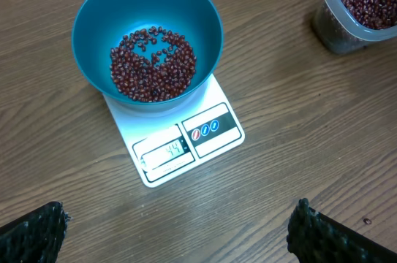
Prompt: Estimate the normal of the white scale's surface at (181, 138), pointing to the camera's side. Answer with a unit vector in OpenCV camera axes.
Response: x=0.16, y=-0.15, z=-0.98

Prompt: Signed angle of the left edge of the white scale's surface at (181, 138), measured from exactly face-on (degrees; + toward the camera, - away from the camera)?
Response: 5

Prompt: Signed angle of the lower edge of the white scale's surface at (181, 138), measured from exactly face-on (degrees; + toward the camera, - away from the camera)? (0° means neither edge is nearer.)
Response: 7

